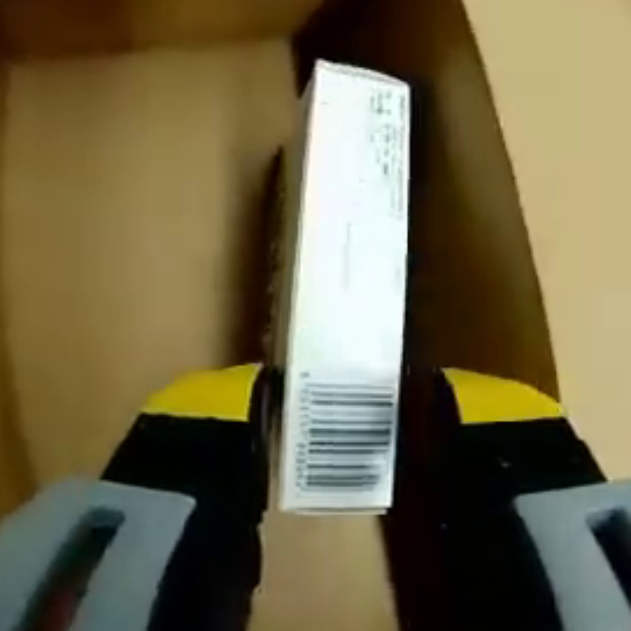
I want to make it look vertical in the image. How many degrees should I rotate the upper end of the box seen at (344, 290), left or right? turn it left by 3°
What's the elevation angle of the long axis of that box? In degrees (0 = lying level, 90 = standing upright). 1°
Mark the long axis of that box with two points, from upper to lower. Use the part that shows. (355, 62) and (332, 514)
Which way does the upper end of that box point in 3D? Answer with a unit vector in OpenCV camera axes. x=0.06, y=-1.00, z=0.04
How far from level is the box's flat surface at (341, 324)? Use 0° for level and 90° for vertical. 2°
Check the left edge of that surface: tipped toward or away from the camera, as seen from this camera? toward the camera
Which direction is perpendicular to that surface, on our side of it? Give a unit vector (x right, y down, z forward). x=0.23, y=-0.03, z=-0.97
